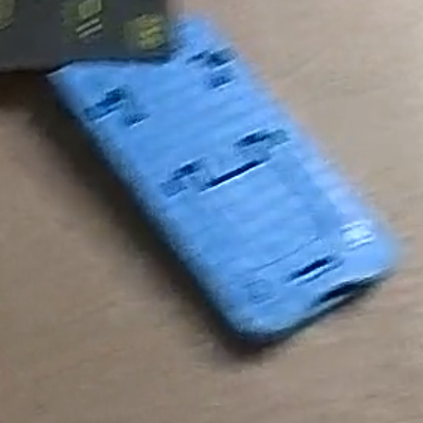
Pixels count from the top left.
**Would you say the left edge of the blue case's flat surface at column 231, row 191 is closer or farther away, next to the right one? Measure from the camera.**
closer

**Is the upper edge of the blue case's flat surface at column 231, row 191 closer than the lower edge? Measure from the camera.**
no

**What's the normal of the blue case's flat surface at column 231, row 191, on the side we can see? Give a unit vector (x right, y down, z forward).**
x=0.11, y=-0.56, z=-0.82

